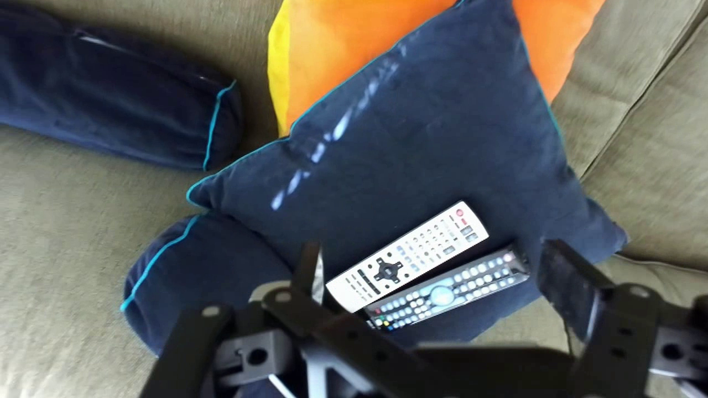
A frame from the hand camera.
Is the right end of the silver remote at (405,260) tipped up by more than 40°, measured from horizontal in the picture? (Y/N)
N
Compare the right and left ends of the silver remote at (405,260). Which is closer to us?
Right
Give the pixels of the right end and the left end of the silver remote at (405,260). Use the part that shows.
(478,218) and (333,300)
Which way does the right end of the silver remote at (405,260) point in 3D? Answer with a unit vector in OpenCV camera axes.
[0.78, -0.52, -0.34]
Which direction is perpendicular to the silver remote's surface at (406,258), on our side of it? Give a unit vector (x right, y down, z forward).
[-0.16, 0.36, -0.92]
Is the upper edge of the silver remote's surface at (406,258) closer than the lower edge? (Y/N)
Y
